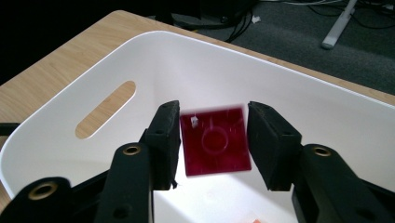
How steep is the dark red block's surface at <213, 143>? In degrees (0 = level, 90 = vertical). 37 deg
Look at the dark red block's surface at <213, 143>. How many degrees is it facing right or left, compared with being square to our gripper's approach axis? left by 3 deg
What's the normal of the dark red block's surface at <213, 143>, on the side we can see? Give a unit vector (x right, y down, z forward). x=-0.04, y=0.02, z=-1.00
